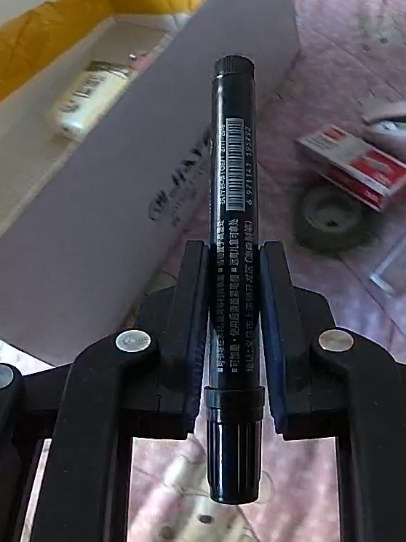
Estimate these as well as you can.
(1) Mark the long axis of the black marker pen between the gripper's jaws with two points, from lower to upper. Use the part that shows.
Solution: (235, 504) and (232, 54)
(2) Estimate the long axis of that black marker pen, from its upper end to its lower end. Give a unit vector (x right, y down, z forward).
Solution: x=-0.01, y=0.98, z=-0.18
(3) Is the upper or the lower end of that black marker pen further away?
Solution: the upper end
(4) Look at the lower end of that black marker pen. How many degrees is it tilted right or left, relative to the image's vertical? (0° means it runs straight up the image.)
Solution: 0°
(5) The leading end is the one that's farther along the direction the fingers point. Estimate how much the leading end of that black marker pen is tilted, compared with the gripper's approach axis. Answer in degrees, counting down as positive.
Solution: -48
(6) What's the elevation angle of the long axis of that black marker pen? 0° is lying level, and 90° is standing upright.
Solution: 14°
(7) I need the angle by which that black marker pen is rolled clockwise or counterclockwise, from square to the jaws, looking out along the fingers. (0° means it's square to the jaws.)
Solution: 1° counterclockwise
